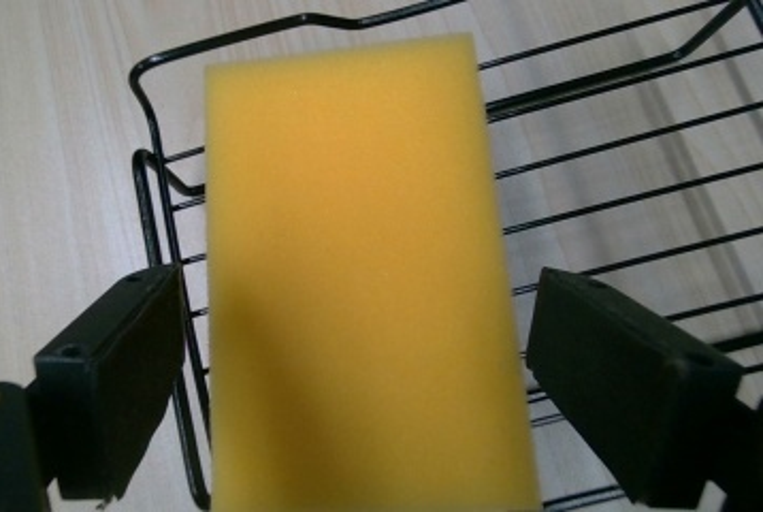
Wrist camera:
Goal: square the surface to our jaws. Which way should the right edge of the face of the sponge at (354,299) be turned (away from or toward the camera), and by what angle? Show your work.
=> Normal (right, down, forward): x=0.05, y=-0.19, z=-0.98
Line between the fingertips: x=0.99, y=0.01, z=0.16
Result: turn it away from the camera by 6°
